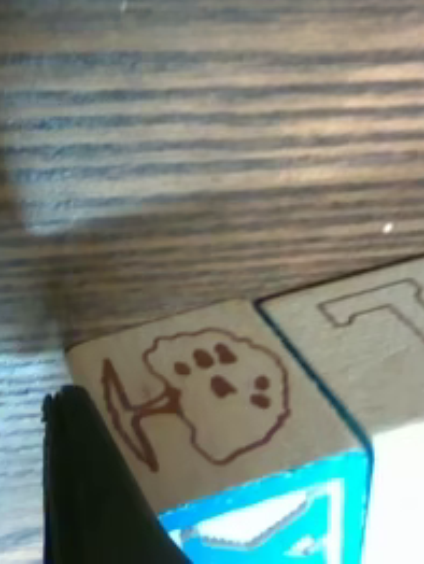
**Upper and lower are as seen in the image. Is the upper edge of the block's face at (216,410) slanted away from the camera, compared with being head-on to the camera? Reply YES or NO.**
YES

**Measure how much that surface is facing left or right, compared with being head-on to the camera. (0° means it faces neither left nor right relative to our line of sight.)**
right by 1 deg

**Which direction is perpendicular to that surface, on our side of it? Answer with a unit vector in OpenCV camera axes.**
(0.00, -0.74, -0.67)

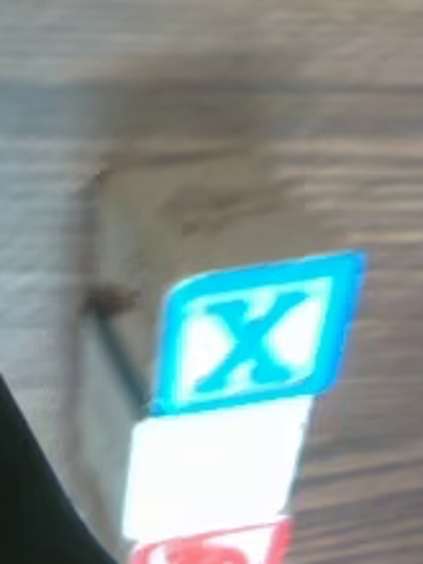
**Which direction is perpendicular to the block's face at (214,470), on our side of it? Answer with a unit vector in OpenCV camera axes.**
(0.41, 0.60, -0.69)

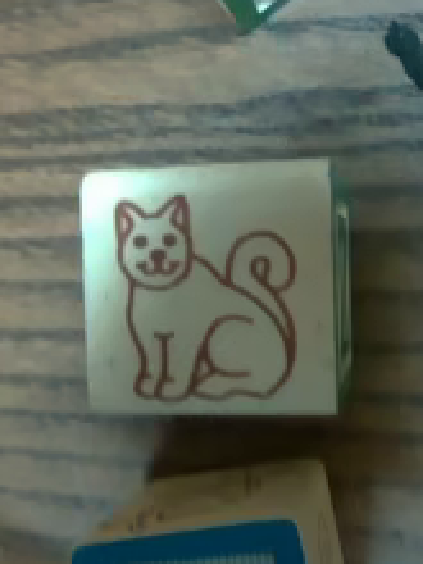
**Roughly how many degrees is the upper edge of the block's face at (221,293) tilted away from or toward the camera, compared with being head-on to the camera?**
toward by 2 deg

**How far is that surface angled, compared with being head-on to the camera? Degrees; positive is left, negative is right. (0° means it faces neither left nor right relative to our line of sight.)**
11

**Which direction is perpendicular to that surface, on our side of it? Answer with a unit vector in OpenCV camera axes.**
(-0.21, 0.03, -0.98)

